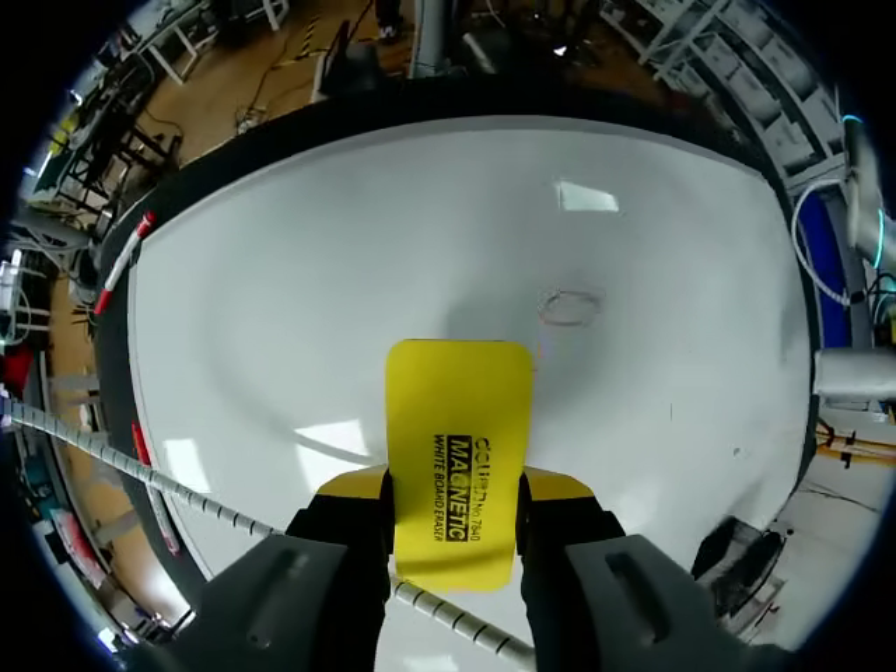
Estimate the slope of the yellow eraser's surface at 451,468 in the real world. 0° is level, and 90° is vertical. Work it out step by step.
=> Normal (right, down, forward): [-0.02, -0.06, -1.00]
Up: [0.04, -0.06, -1.00]
Result: 3 deg
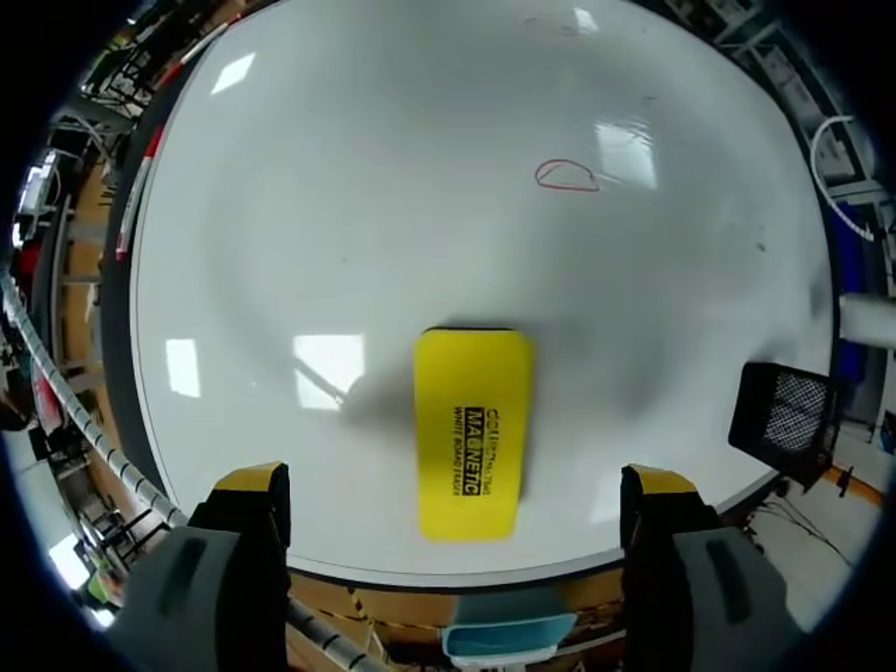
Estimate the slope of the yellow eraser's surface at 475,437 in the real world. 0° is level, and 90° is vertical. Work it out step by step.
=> Normal (right, down, forward): [-0.03, 0.05, -1.00]
Up: [-0.01, 0.07, -1.00]
Result: 2 deg
